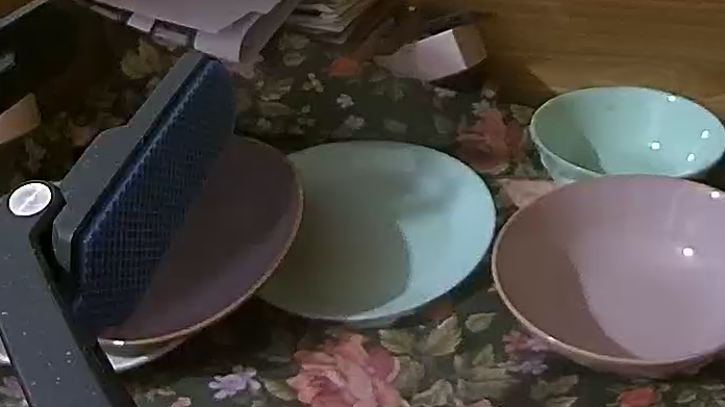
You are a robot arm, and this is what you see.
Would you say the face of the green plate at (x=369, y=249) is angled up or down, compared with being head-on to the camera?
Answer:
Up.
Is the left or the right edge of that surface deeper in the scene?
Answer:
Left.
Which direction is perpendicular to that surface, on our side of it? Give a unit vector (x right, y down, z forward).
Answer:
(-0.11, -0.77, -0.63)
